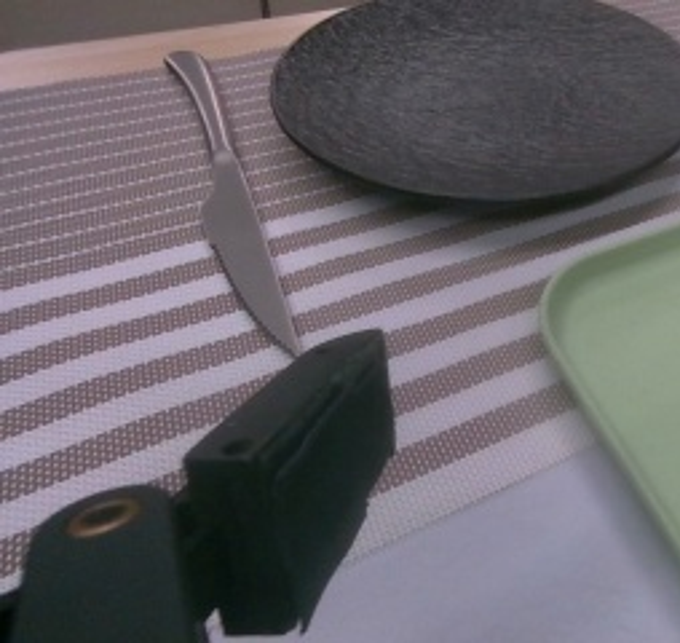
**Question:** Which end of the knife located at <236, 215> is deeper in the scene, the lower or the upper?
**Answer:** The upper end

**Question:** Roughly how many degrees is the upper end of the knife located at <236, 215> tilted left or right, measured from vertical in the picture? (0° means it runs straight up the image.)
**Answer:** Left by 15 degrees

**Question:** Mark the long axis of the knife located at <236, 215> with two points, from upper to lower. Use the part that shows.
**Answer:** <191, 50> and <275, 360>

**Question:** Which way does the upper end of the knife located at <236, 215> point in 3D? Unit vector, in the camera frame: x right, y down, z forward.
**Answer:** (-0.25, -0.71, 0.66)

